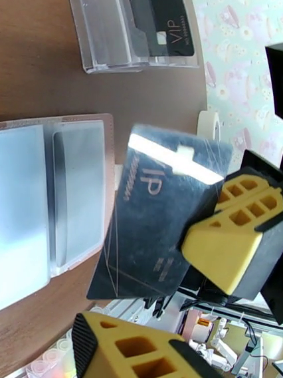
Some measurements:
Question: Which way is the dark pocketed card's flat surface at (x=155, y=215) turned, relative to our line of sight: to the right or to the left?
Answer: Right

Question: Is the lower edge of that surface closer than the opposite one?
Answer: No

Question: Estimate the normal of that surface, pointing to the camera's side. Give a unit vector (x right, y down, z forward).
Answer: (0.25, 0.38, -0.89)

